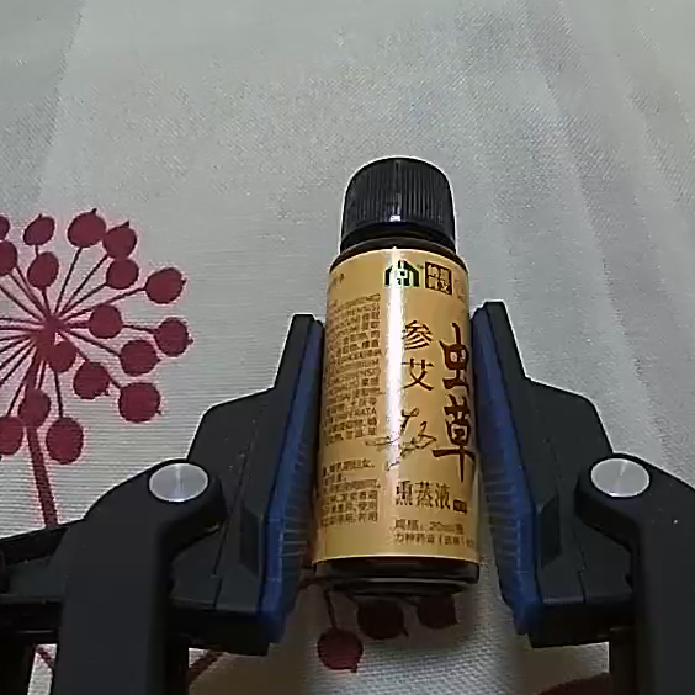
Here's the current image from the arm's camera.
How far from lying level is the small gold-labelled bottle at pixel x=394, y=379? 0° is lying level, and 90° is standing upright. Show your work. Ends: upper x=402, y=158; lower x=386, y=597
Axis, lower to upper (right, down, forward): x=0.07, y=-0.89, z=0.46
Up: x=0.04, y=-0.43, z=-0.90
Result: 2°.
